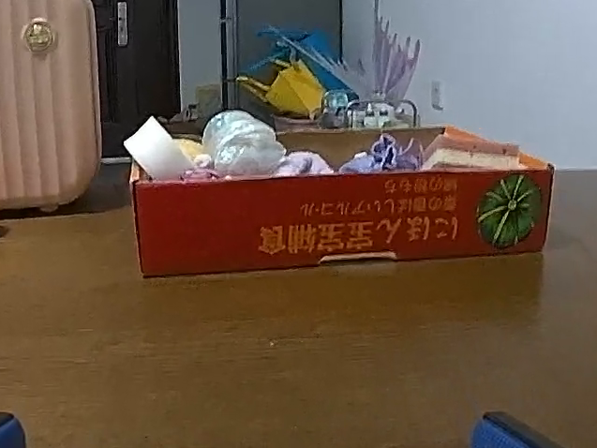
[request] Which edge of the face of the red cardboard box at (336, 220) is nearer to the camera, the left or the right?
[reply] left
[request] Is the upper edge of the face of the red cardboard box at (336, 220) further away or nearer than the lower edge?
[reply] nearer
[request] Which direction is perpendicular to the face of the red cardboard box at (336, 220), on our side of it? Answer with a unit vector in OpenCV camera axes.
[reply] [0.19, 0.30, -0.93]
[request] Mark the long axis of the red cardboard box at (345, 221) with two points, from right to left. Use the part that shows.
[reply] (556, 209) and (134, 233)
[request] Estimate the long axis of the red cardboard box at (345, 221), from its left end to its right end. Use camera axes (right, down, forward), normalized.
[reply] [0.98, -0.06, 0.18]
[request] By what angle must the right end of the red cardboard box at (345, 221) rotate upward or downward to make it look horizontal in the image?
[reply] turn it down by 3°
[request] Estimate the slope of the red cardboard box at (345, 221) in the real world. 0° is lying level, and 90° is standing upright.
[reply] 0°
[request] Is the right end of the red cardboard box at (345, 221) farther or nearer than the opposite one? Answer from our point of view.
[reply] farther
